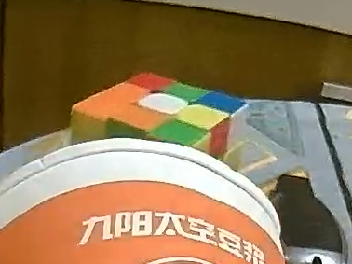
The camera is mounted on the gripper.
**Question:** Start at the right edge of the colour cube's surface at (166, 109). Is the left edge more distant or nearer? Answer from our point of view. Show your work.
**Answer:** Normal (right, down, forward): x=0.10, y=-0.89, z=-0.45
Result: nearer

